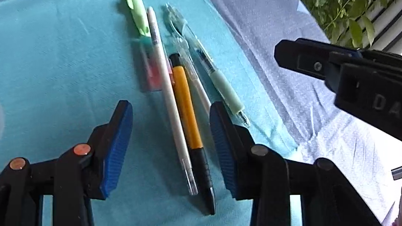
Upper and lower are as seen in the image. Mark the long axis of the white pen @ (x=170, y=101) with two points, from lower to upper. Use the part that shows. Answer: (x=194, y=195) and (x=149, y=7)
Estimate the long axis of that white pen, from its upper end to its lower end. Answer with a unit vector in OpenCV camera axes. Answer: (0.26, 0.96, -0.12)
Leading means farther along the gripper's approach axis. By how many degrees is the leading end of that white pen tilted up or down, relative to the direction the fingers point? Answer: Up by 49 degrees
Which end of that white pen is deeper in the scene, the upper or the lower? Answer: The upper end
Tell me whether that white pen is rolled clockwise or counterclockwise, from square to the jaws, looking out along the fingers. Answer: Counterclockwise
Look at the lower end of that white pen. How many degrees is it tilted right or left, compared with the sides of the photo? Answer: Right by 13 degrees
